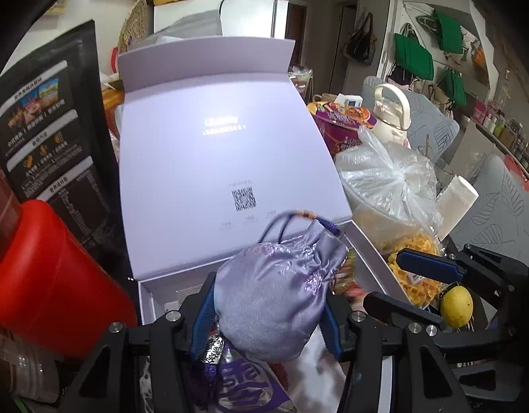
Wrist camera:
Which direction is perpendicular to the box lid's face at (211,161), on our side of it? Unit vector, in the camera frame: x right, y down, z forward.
(0.25, -0.28, -0.93)
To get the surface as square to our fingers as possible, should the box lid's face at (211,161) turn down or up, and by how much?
turn it down by 27°
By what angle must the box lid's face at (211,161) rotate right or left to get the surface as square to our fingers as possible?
turn it left by 15°
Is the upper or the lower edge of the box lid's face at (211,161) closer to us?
lower
